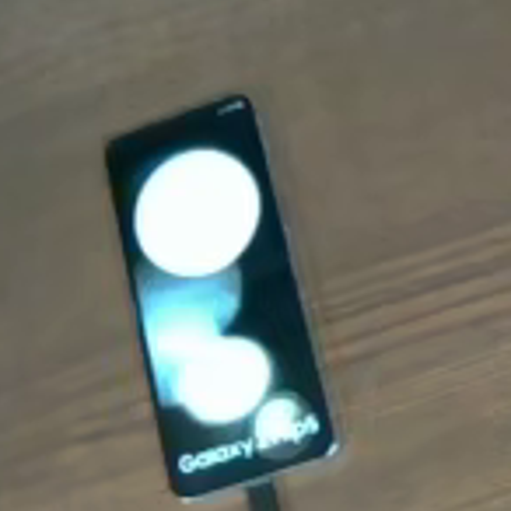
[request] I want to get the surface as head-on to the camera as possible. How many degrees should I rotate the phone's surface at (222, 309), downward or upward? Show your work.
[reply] Normal (right, down, forward): (-0.35, -0.28, -0.89)
Result: Turn it 15° downward
